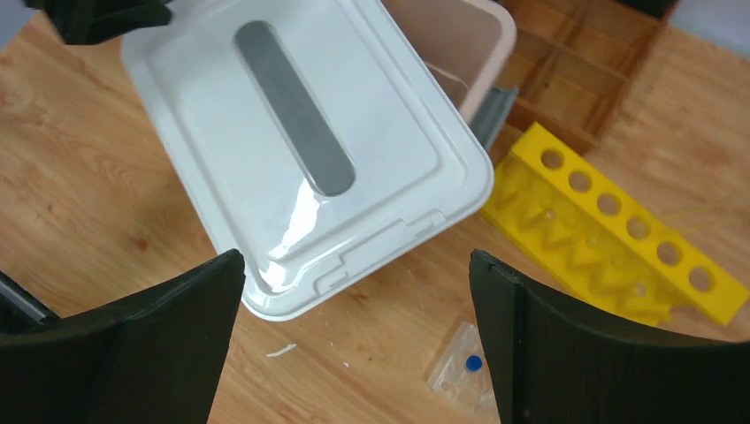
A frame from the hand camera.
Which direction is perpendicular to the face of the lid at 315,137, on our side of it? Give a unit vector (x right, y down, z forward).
[-0.05, -0.23, -0.97]

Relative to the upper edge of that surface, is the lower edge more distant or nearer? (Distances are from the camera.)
nearer

